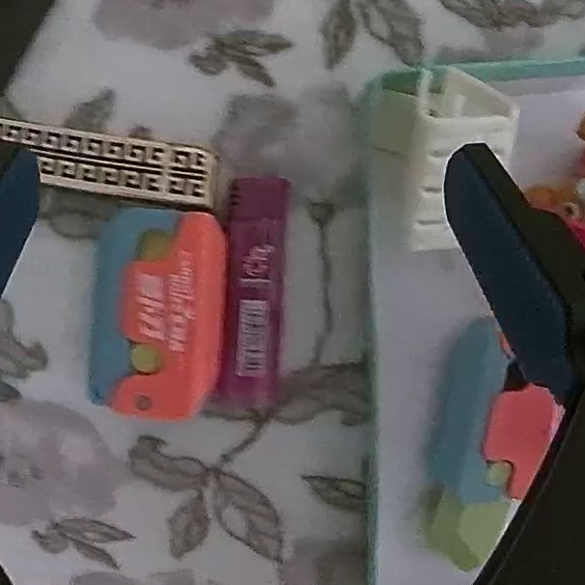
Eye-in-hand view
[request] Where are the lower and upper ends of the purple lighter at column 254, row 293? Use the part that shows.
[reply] column 248, row 408 and column 258, row 176
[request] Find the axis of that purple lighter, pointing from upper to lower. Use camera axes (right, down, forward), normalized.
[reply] (-0.03, 1.00, 0.06)
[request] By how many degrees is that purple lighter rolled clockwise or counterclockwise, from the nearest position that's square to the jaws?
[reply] clockwise by 3°
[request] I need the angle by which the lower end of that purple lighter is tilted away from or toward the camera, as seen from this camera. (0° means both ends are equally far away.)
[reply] away by 4°
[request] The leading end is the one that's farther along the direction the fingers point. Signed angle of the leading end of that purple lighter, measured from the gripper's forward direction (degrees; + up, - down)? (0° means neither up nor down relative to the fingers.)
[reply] 49
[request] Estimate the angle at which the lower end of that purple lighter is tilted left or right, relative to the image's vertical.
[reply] left by 2°
